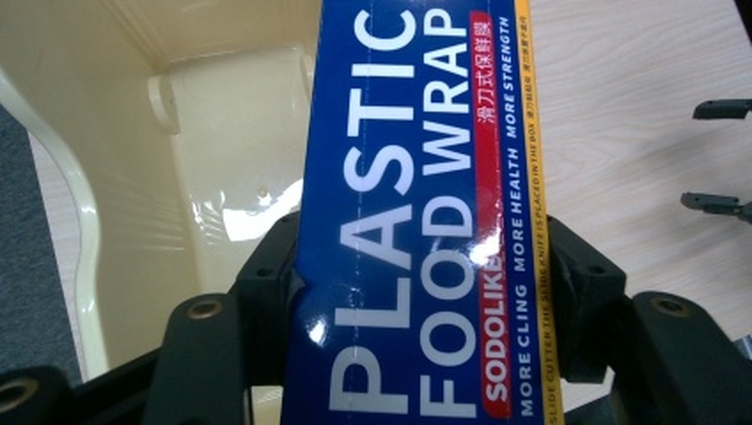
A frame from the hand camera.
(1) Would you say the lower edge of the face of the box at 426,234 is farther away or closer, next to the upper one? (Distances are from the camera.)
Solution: closer
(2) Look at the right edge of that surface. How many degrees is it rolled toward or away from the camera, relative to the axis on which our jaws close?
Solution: 0°
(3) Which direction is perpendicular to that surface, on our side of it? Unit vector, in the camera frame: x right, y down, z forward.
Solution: x=0.00, y=-0.27, z=-0.96
